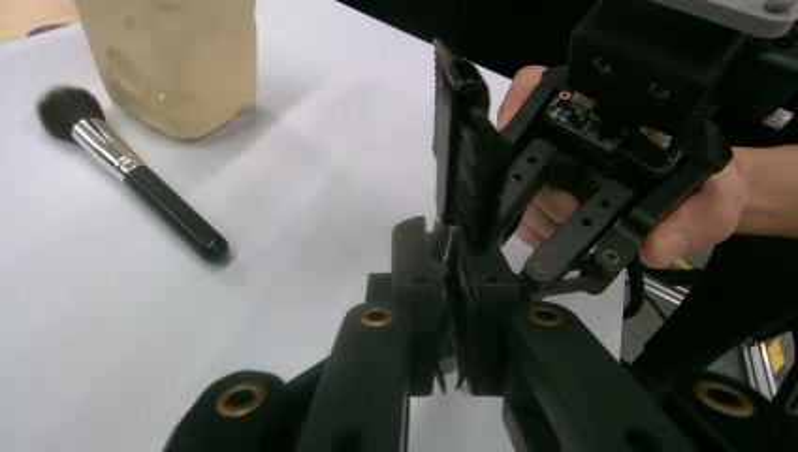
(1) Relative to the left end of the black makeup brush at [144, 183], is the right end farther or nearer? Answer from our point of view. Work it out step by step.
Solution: Ends: right [222, 257]; left [47, 91]
Axis, left to right (right, down, forward): [0.76, 0.61, -0.23]
Result: nearer
